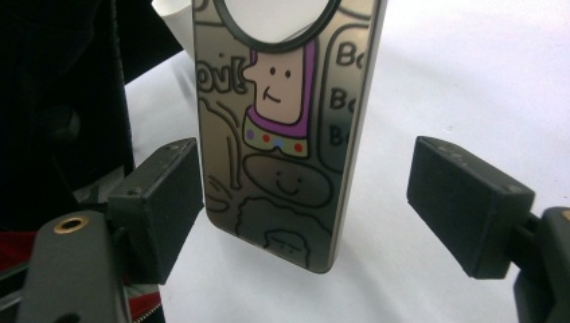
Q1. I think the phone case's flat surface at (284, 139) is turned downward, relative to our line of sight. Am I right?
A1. Yes

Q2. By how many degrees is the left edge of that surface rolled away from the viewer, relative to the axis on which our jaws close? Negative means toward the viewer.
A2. 27

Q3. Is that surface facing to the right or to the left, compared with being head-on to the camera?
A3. Left

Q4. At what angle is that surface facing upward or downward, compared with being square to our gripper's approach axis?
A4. 4° down

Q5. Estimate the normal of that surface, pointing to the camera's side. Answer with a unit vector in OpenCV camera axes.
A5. [-0.44, 0.32, -0.84]

